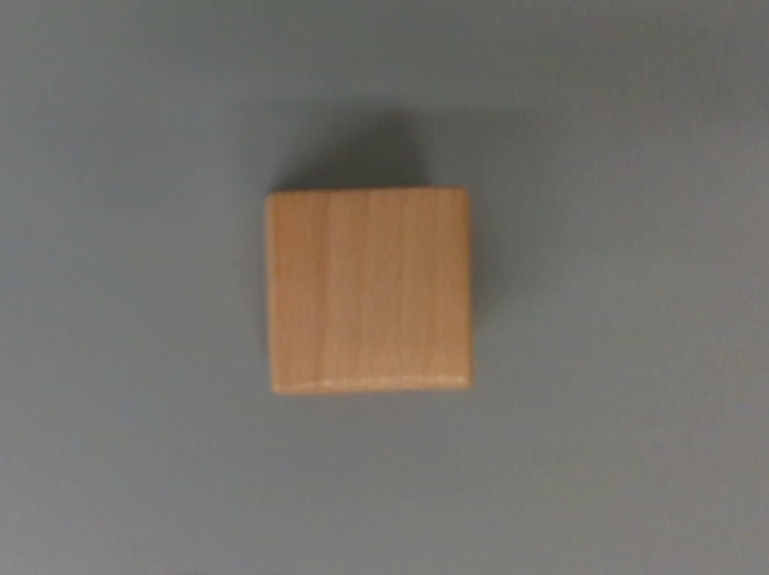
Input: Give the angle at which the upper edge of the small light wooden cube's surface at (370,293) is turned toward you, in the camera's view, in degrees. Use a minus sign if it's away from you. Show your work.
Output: Normal (right, down, forward): [0.13, 0.09, -0.99]
Result: 6
